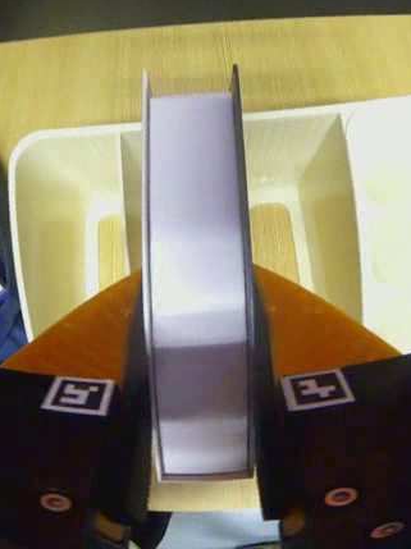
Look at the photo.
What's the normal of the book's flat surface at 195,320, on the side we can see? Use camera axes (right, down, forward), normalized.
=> x=0.03, y=0.00, z=-1.00
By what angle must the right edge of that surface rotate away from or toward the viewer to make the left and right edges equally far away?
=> Turn it 1° toward the viewer.
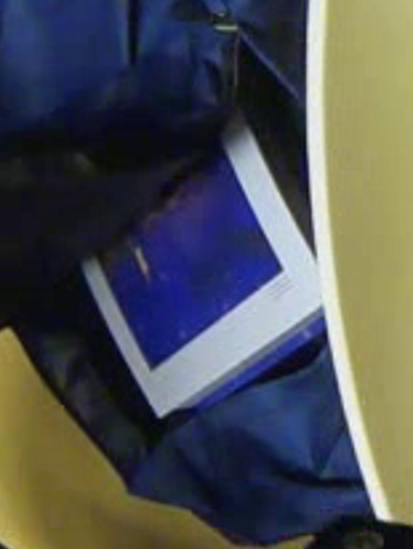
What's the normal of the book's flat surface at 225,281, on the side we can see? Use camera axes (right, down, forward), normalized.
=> x=-0.70, y=0.06, z=-0.71
